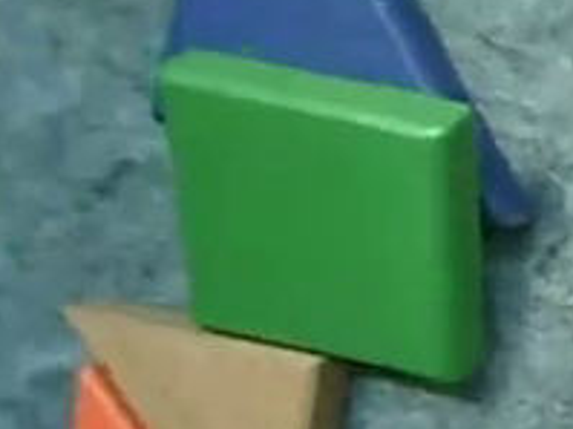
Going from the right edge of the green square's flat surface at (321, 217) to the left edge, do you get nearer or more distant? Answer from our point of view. more distant
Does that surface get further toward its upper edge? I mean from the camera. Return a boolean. false
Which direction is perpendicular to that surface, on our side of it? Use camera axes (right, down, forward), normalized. x=-0.55, y=0.40, z=-0.74
